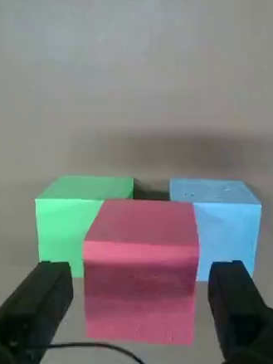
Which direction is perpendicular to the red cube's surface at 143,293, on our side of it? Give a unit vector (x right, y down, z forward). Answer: (-0.08, 0.26, -0.96)
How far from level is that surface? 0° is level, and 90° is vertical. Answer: 2 degrees.
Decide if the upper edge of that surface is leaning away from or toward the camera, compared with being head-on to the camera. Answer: Toward.
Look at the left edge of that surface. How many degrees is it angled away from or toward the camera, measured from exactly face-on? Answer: 3 degrees away.
